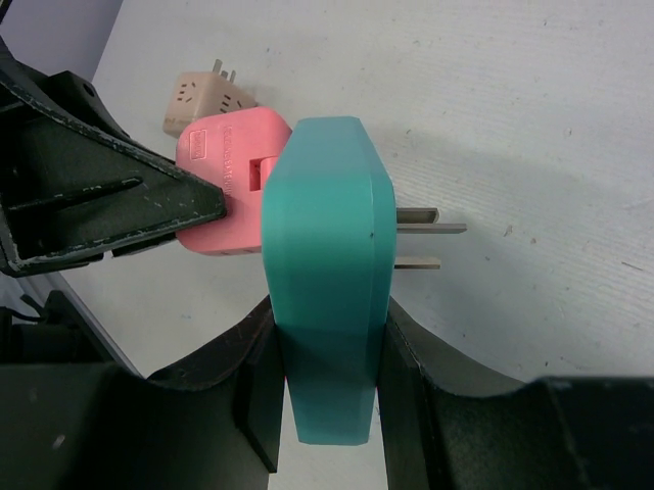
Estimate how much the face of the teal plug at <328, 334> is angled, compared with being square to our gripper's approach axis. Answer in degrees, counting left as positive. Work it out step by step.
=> Normal (right, down, forward): x=-0.04, y=0.66, z=-0.75
Fingers: x=0.01, y=-0.76, z=0.65
Result: 1
